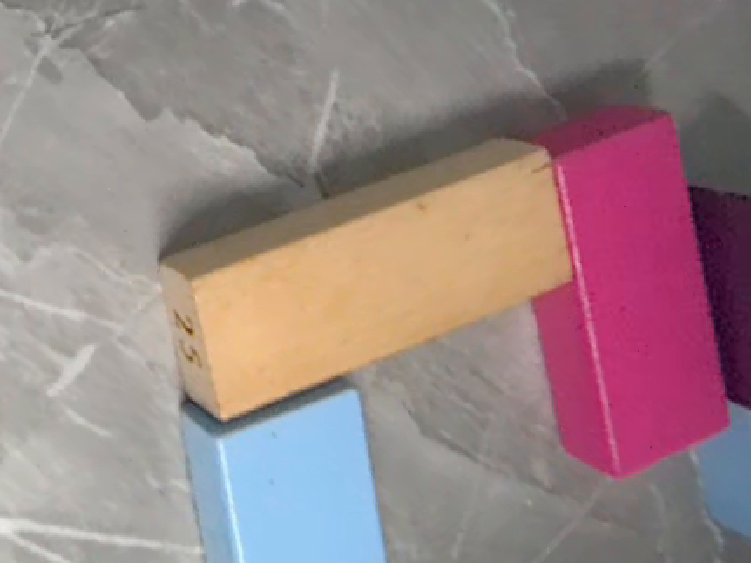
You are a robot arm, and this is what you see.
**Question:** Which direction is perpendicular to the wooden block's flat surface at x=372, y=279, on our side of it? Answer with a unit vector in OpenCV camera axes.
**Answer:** (0.54, 0.19, -0.82)

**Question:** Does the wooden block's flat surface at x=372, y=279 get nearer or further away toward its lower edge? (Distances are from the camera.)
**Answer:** Further away.

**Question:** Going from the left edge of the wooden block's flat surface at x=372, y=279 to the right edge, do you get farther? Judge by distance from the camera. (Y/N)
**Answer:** Y

